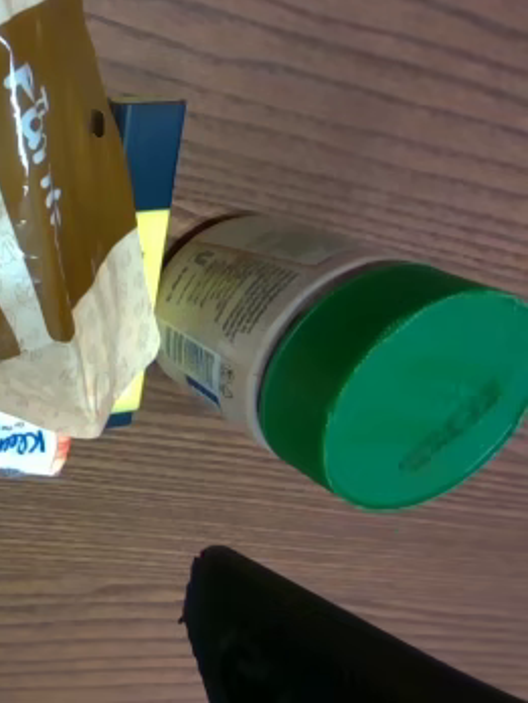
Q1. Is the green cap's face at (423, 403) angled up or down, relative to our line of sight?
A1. Down.

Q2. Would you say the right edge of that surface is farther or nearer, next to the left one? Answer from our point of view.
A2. Farther.

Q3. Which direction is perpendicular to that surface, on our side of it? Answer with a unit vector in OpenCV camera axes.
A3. [0.63, 0.39, -0.67]

